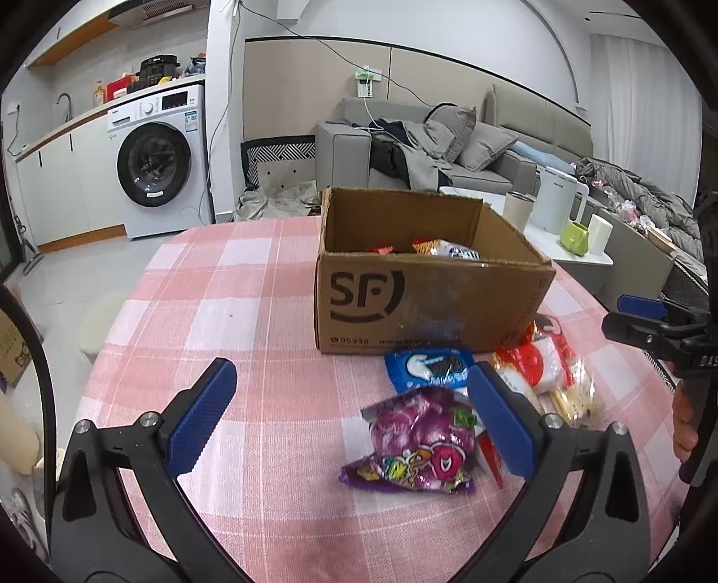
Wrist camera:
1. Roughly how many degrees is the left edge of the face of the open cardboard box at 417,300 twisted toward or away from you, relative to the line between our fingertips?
away by 1 degree
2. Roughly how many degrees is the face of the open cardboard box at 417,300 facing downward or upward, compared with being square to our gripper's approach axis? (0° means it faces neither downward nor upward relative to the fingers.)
down by 20 degrees
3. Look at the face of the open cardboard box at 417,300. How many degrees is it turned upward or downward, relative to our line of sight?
down by 40 degrees
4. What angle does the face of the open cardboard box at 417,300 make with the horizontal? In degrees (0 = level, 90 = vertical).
89 degrees
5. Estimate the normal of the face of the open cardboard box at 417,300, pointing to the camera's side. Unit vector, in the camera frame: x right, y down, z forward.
x=0.02, y=0.61, z=-0.79
